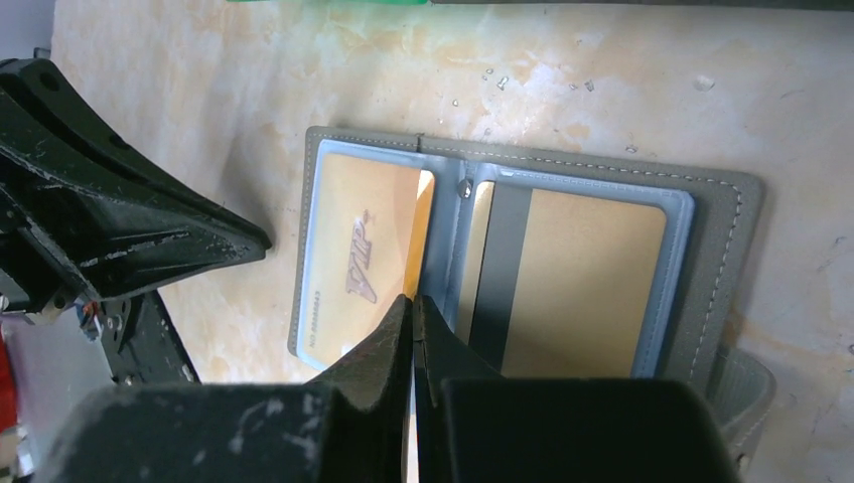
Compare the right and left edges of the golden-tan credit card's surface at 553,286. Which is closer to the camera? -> right
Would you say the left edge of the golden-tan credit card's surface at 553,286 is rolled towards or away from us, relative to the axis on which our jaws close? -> away
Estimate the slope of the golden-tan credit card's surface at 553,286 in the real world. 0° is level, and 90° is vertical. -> 2 deg
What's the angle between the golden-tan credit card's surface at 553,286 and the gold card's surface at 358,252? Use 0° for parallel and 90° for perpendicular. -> 3 deg
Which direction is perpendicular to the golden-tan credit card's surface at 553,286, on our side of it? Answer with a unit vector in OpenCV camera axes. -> [-0.59, 0.01, -0.81]
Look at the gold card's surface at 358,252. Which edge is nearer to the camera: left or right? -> right
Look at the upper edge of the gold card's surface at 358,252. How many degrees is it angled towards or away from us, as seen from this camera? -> towards by 7 deg
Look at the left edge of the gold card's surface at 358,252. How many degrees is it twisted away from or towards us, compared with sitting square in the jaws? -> away by 36 deg
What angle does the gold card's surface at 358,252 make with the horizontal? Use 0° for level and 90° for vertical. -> 3 deg
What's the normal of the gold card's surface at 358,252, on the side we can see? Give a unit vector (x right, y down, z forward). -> [-0.58, 0.06, -0.81]
